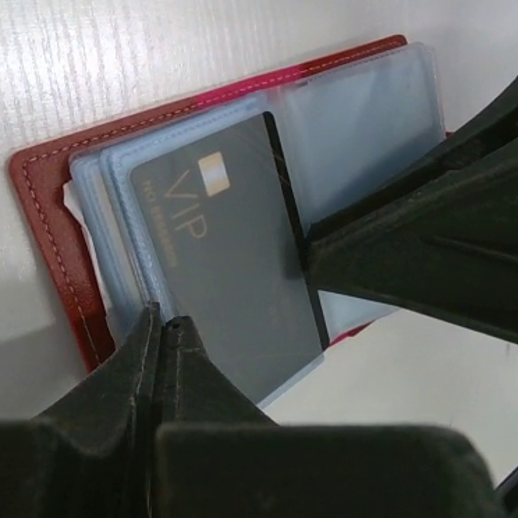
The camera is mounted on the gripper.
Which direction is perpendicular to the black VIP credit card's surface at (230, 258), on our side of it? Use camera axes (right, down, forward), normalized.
[0.67, 0.10, -0.74]
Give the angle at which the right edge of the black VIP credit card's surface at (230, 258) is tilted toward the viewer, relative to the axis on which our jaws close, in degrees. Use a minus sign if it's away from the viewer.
-35
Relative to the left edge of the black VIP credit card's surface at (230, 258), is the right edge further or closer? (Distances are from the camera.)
further
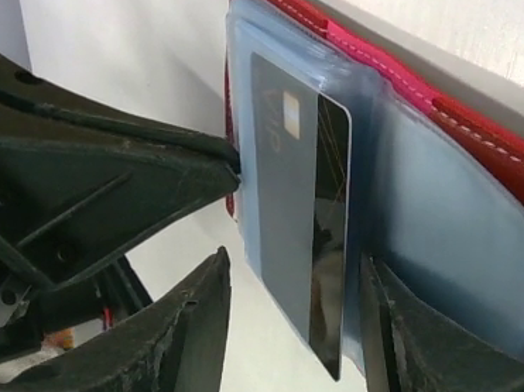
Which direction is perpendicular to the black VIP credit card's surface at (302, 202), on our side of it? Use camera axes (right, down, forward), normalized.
[-0.88, 0.26, -0.39]
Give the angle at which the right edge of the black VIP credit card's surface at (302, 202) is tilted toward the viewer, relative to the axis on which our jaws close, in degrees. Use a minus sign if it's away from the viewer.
57
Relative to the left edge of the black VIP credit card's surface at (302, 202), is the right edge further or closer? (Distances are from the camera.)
closer
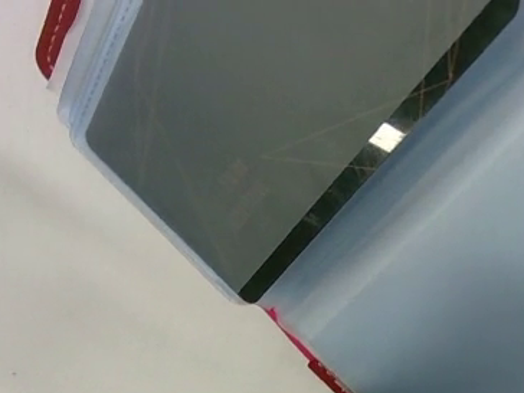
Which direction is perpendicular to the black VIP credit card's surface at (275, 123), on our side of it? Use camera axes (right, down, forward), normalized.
[-0.51, 0.29, -0.81]
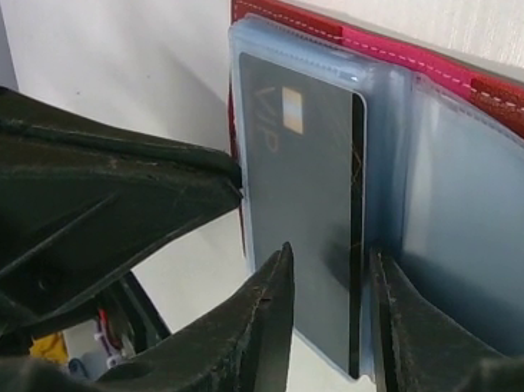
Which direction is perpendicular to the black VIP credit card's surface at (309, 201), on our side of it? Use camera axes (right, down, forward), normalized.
[-0.83, 0.30, -0.47]
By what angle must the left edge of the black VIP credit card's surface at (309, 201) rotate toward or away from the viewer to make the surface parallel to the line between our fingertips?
turn it toward the viewer by 48 degrees
